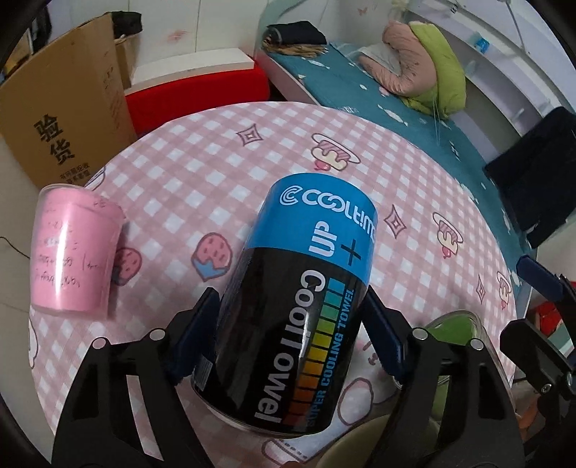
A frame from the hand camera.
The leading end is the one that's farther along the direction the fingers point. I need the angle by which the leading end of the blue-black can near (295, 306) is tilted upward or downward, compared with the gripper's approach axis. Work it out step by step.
Ends: upper (330, 175); lower (253, 431)
Axis, lower to upper (right, down, forward): (0.28, -0.84, 0.46)
Fingers: (-0.01, -0.27, 0.96)
Result: 46° up
